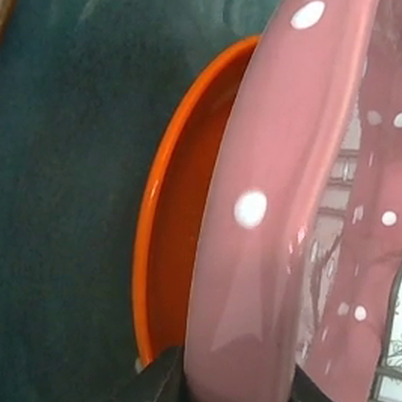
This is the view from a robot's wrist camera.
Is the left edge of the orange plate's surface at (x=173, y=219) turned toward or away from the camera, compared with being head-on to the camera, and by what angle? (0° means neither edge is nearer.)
Toward the camera by 48 deg.
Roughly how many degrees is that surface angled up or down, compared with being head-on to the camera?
Down by 8 deg.
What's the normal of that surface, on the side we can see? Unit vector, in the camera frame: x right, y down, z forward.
[0.77, 0.08, -0.63]
